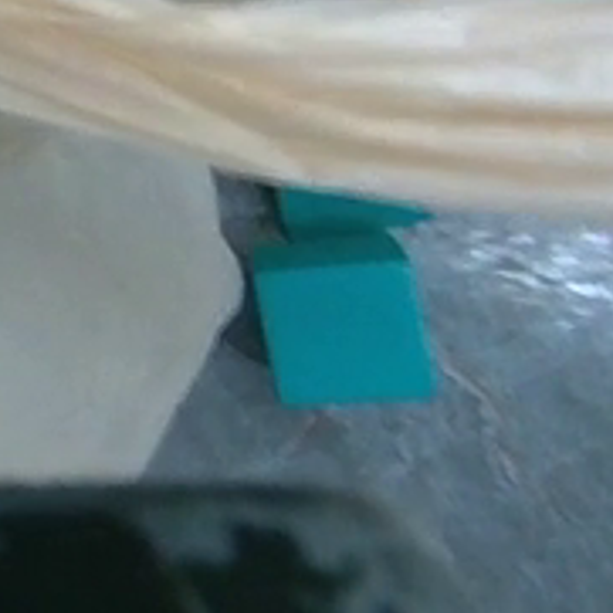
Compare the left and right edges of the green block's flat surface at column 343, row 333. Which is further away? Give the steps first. Normal (right, down, forward): [0.15, 0.28, -0.95]
Result: Right.
